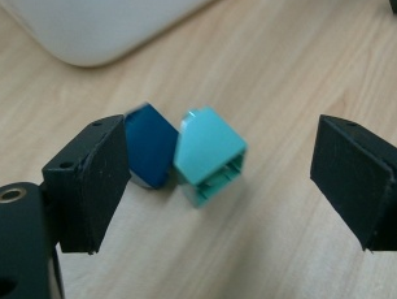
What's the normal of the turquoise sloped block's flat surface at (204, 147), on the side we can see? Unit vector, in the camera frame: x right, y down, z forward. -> [-0.04, -0.48, -0.88]
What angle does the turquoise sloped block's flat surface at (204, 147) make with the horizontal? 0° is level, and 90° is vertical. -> 0°
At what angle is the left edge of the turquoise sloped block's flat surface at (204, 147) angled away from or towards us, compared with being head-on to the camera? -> Away from us by 1°
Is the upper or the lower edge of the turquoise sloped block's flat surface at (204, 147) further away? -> The upper edge
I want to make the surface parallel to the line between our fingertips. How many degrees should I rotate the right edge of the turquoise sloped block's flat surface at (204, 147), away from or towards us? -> Turn it away from us by 1°
